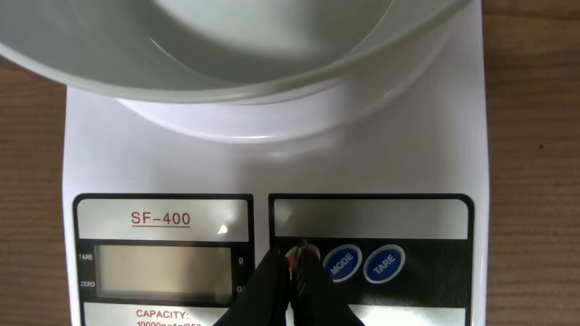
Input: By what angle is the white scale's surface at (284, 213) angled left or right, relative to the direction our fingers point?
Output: Left by 6°
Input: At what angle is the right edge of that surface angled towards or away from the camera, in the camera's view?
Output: Towards the camera by 7°
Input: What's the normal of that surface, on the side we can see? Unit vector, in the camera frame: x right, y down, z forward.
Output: (-0.10, 0.04, -0.99)
